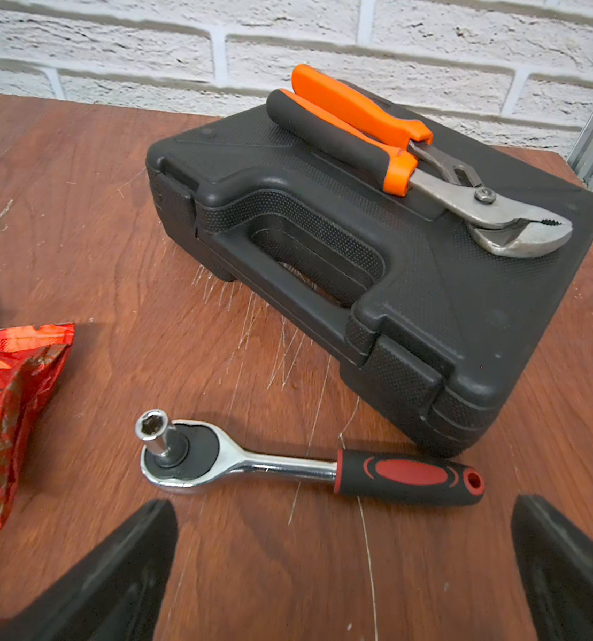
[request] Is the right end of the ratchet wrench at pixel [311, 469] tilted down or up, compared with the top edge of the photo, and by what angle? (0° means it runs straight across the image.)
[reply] 6° down
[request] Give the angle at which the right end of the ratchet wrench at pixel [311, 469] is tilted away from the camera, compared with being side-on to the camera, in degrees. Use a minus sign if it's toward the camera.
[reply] -6
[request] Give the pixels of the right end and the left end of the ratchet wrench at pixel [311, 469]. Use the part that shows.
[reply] [484, 488] and [128, 448]
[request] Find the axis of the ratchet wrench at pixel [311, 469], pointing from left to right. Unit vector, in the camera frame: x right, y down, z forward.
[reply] x=0.98, y=0.10, z=-0.17
